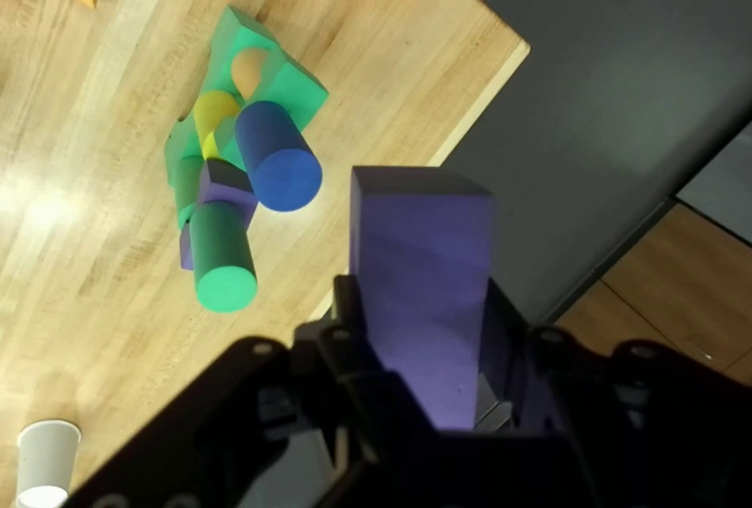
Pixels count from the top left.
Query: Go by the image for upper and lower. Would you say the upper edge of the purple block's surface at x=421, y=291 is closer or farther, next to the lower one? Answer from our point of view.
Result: closer
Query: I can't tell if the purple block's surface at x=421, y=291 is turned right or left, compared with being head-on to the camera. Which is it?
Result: right
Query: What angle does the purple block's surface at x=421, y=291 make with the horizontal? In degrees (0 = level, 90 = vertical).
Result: 30 deg
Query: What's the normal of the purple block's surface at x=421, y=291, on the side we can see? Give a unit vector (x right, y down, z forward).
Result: [0.14, 0.23, -0.96]
